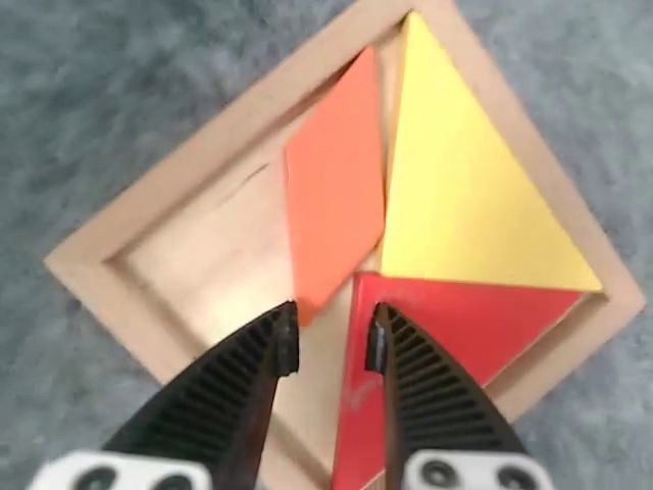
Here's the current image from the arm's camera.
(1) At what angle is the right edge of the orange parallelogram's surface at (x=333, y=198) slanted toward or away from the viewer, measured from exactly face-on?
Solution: away by 6°
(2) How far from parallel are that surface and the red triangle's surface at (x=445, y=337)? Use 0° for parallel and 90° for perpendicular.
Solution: 3°
